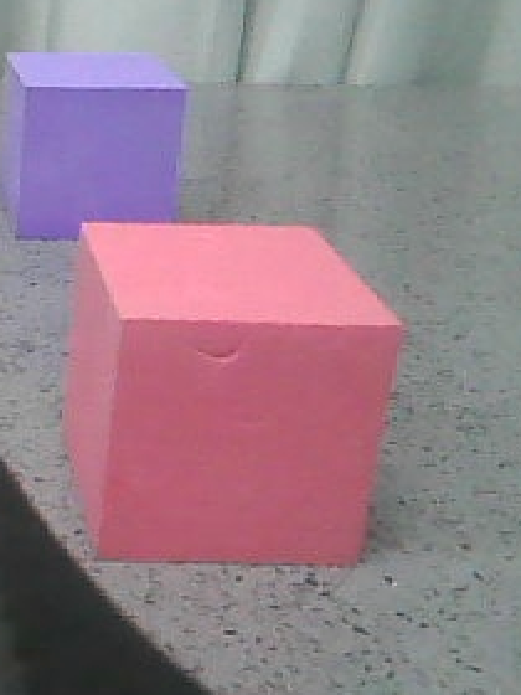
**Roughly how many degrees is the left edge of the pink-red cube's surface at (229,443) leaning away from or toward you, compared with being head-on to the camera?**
14° toward

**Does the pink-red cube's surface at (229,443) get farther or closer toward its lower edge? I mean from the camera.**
farther

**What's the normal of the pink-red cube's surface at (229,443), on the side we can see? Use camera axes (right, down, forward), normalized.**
x=0.24, y=0.43, z=-0.87

